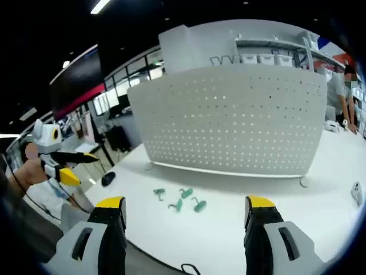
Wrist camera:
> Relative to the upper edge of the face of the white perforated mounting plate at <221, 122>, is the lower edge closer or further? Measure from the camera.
Further
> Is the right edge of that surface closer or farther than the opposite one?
Closer
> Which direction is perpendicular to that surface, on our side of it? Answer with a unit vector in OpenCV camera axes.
[-0.41, 0.47, -0.78]
